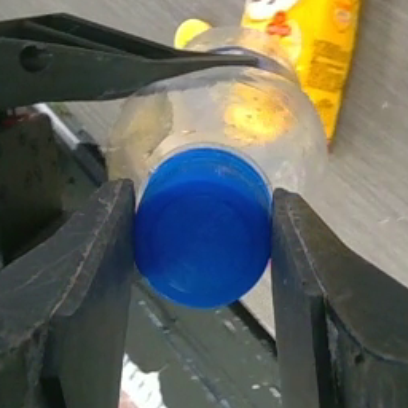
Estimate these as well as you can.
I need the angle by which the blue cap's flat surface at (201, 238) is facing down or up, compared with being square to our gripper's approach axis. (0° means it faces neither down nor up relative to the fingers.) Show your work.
Normal (right, down, forward): (-0.03, 0.33, -0.94)
Fingers: (0.01, -0.84, 0.54)
Result: 38° up

